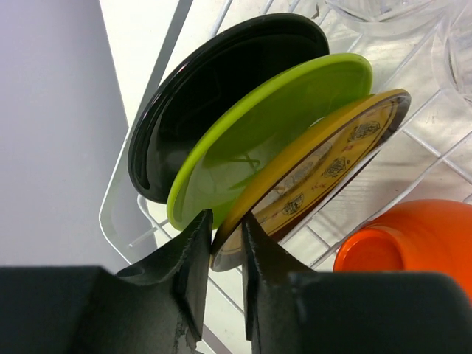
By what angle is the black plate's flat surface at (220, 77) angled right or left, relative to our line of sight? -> Right by 26°
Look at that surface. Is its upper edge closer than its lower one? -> Yes
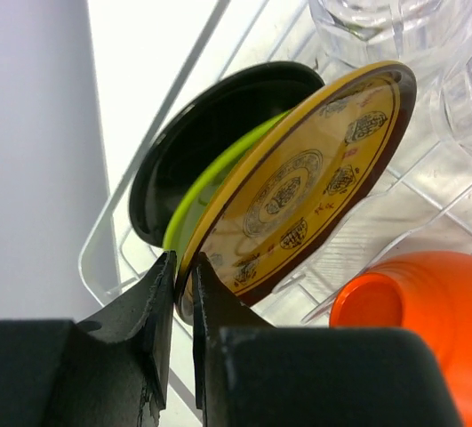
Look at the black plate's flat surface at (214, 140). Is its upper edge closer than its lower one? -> Yes
